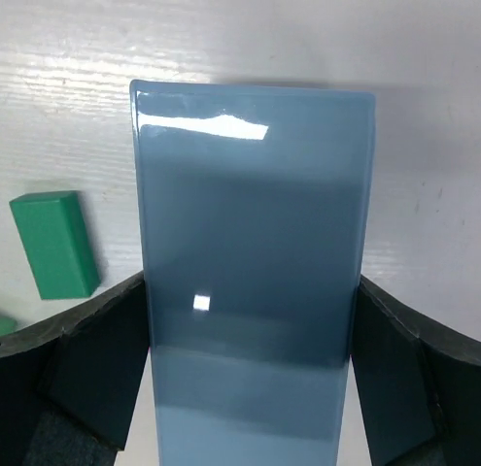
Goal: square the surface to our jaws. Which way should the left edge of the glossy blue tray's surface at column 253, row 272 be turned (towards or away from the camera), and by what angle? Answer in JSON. {"turn": "towards", "degrees": 3}
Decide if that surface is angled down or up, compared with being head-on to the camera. down
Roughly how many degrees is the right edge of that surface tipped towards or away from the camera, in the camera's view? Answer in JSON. {"direction": "towards", "degrees": 6}
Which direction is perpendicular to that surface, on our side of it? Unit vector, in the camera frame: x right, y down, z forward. (-0.12, 0.30, -0.94)
